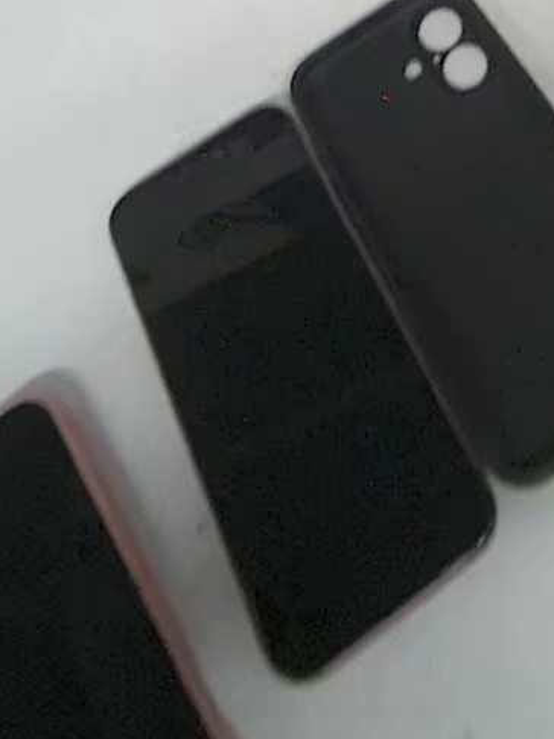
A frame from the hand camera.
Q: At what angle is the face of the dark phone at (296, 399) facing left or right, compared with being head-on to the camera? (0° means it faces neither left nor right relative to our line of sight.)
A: Left by 14°.
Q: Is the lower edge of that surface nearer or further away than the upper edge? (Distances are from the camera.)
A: Nearer.
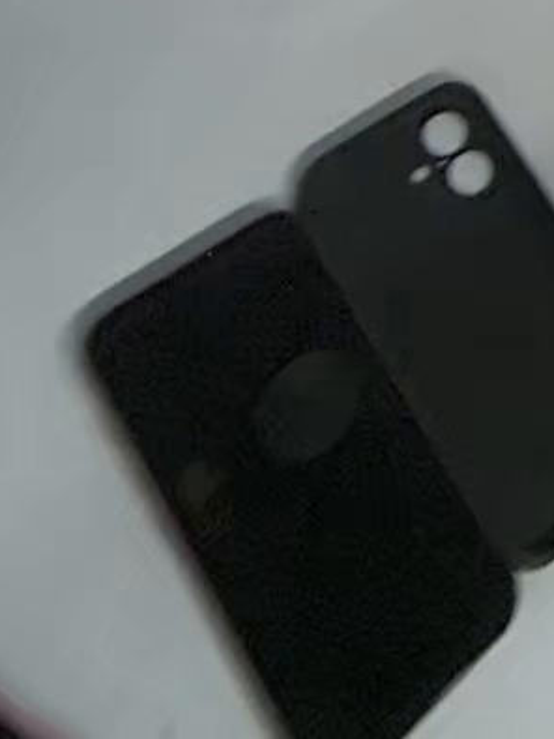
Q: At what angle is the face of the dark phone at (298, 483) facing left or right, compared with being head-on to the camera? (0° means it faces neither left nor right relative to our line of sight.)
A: Right by 14°.
